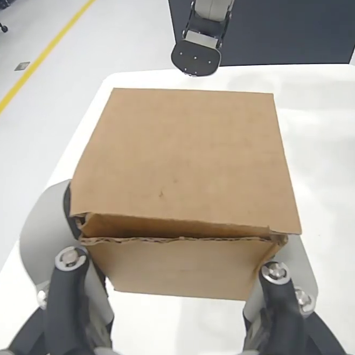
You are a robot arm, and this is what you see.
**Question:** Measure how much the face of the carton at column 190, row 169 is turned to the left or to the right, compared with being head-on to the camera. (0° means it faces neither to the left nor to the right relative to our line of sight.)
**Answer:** 2° right

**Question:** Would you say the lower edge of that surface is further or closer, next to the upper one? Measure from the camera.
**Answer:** closer

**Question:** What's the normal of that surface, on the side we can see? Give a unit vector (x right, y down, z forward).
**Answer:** (-0.01, -0.65, -0.76)

